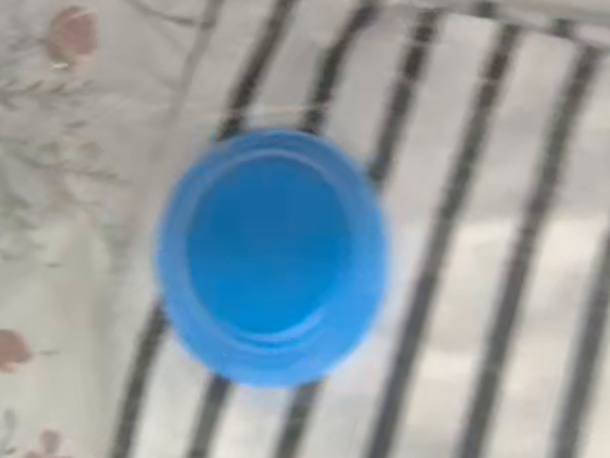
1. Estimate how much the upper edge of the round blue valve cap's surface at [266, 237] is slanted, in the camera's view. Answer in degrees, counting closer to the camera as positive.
-3
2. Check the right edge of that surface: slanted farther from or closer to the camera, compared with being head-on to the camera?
closer to the camera
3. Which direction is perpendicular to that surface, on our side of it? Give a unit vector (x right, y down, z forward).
(-0.13, -0.05, -0.99)
